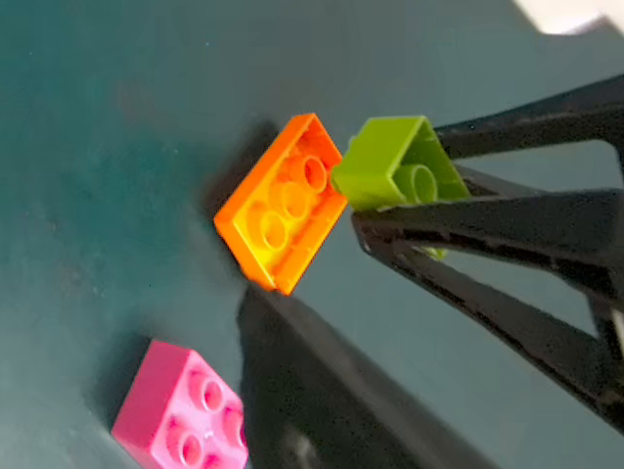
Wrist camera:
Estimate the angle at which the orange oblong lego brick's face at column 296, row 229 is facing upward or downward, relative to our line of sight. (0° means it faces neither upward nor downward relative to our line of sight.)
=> 3° down
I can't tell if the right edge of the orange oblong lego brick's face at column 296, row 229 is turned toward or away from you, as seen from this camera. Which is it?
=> away
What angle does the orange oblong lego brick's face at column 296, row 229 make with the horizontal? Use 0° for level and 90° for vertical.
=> 5°
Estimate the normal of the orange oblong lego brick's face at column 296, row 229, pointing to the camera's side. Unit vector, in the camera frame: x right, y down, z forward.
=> (0.76, 0.04, -0.65)
